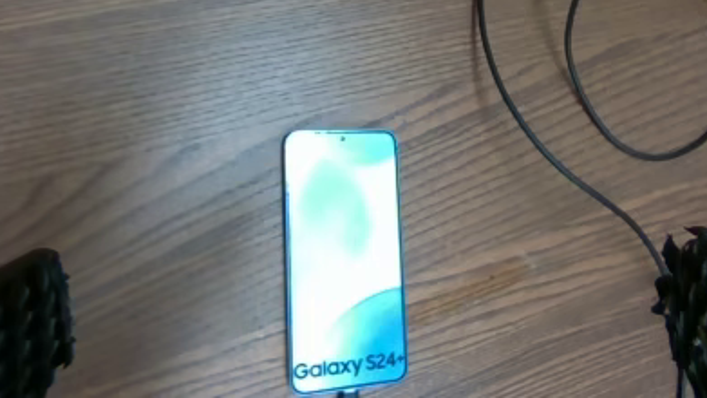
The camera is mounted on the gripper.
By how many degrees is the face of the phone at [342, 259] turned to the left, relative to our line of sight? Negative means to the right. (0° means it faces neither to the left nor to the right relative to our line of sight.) -15
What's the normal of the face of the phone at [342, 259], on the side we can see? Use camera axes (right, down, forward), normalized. (0.28, 0.04, -0.96)
